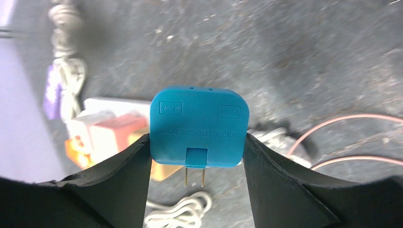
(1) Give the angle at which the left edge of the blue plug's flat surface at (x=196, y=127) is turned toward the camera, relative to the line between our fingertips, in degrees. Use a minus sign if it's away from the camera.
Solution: 1
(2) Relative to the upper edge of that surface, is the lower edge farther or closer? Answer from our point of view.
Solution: Farther.
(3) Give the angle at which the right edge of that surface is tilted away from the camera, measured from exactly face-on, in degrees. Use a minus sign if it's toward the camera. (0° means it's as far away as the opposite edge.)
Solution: 0
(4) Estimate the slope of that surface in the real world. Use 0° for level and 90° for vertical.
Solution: 35°.
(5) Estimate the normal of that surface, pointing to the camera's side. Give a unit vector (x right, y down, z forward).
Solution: [0.02, 0.29, -0.96]
